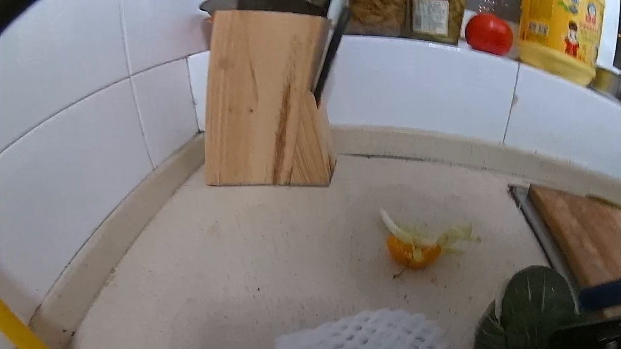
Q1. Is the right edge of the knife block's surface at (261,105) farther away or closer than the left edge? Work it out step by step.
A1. Normal (right, down, forward): (-0.17, 0.45, -0.88)
Result: closer

